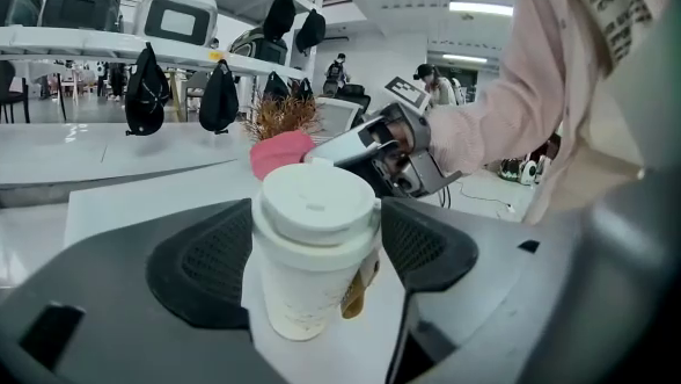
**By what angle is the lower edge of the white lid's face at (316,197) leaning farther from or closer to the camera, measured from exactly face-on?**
52° closer.

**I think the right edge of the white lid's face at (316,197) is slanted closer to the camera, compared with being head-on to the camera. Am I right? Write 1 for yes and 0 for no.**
0

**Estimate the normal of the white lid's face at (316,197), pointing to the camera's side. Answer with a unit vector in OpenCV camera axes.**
(0.18, -0.80, -0.57)

